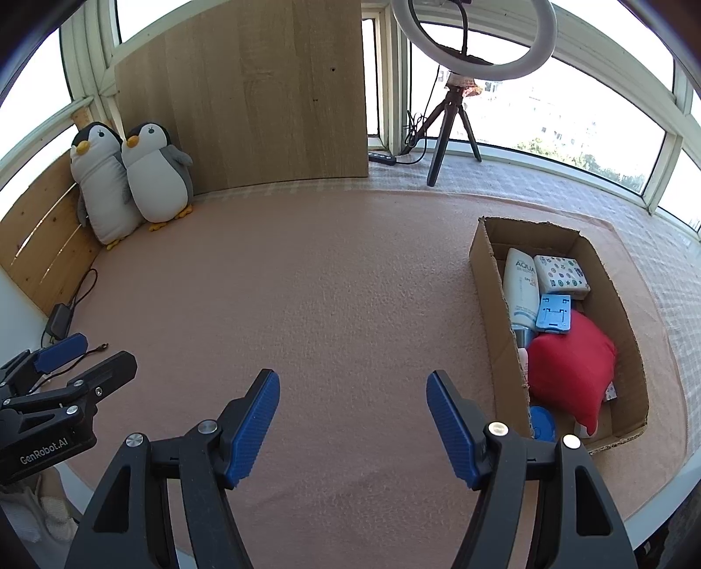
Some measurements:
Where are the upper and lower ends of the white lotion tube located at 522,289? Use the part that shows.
517,247 and 524,331
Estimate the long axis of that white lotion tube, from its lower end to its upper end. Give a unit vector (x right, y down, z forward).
[0.32, -0.75, 0.58]
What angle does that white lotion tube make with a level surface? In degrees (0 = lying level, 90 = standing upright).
0°
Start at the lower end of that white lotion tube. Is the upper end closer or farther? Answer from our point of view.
farther
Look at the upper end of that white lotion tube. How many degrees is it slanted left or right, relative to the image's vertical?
left by 5°
